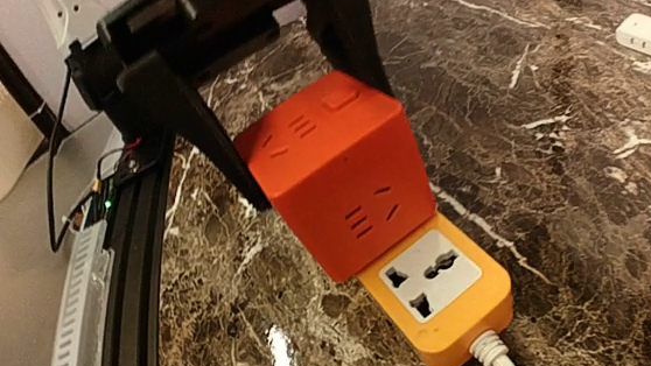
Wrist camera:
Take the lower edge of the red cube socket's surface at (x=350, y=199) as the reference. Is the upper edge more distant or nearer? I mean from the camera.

Nearer

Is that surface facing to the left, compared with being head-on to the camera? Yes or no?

No

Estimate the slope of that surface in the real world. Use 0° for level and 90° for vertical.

88°

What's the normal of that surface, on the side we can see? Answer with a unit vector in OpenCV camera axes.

x=0.43, y=0.47, z=-0.77

